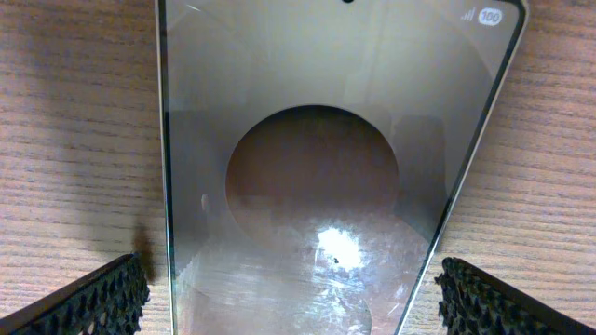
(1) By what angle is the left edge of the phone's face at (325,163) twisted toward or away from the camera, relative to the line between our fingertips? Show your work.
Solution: Normal (right, down, forward): [0.03, 0.40, -0.92]
Line between the fingertips: [1.00, 0.01, -0.01]
Result: 2° toward
